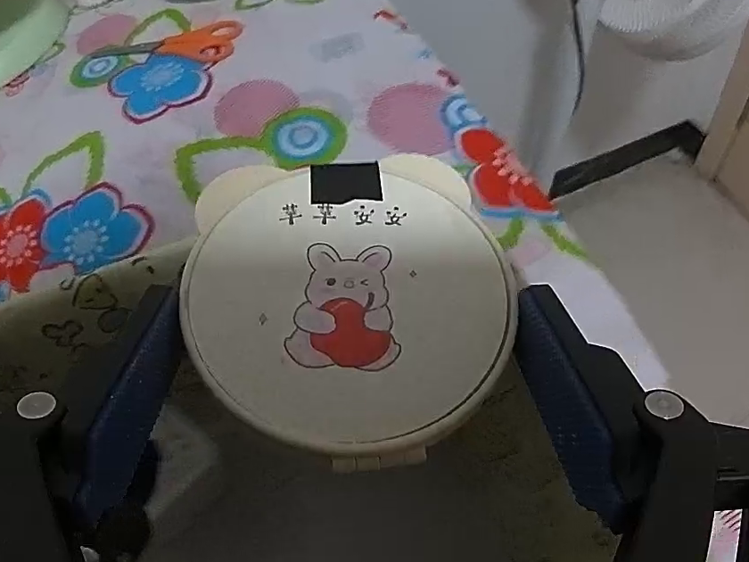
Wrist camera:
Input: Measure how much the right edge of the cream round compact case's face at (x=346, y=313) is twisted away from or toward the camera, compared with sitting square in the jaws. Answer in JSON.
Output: {"direction": "away", "degrees": 1}
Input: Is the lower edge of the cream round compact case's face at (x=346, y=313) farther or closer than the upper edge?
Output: Closer
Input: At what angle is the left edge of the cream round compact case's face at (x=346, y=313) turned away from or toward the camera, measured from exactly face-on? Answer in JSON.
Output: {"direction": "toward", "degrees": 1}
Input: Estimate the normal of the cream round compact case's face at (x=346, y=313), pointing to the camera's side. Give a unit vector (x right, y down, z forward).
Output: (0.05, -0.58, -0.81)
